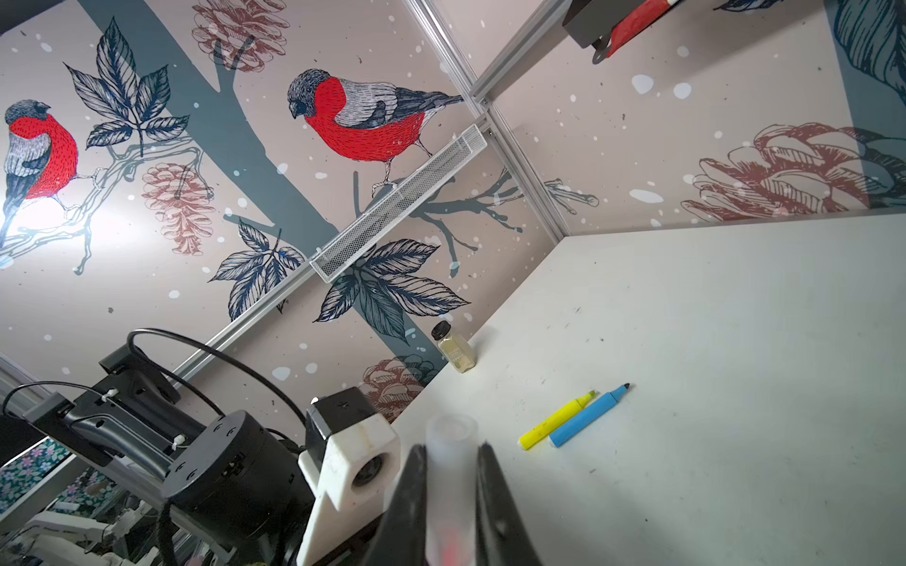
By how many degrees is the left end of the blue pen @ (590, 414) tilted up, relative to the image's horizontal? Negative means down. -36
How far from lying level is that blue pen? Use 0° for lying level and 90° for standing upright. 1 deg
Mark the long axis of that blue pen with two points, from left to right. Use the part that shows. (551, 443) and (630, 384)
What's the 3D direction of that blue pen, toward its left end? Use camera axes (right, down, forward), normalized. [-0.80, 0.60, 0.07]
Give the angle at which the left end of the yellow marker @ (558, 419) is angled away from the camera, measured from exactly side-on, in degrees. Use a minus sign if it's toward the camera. 5
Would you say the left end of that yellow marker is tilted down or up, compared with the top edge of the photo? Down
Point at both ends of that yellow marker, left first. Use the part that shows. (520, 446) and (595, 392)
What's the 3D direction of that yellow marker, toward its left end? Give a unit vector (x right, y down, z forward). [-0.79, 0.61, 0.12]
